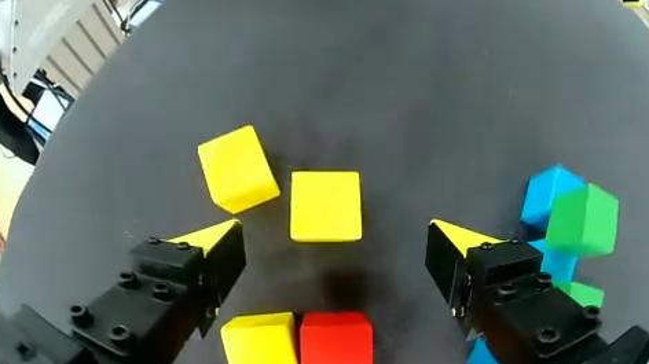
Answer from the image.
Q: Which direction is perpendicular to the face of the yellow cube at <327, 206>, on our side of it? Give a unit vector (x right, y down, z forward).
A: (-0.02, -0.22, -0.98)
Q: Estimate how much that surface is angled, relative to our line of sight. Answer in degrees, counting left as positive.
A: 1
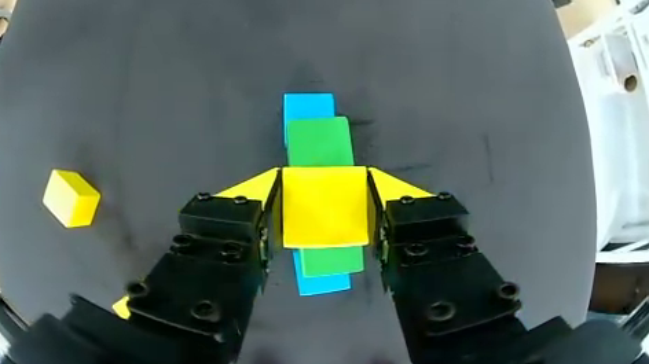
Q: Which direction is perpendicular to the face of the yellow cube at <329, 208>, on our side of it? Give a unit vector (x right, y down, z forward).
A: (-0.02, -0.16, -0.99)
